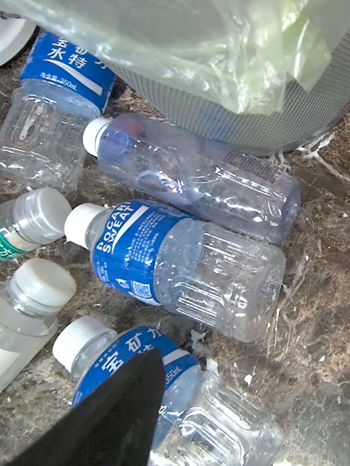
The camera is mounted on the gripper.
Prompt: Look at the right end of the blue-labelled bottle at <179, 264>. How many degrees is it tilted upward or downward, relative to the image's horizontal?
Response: 22° downward

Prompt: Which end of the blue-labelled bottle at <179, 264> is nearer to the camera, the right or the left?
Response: The right end

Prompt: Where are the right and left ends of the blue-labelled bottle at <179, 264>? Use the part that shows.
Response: <276, 303> and <66, 218>

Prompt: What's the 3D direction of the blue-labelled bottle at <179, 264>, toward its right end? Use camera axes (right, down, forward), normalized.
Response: x=0.82, y=0.34, z=-0.47

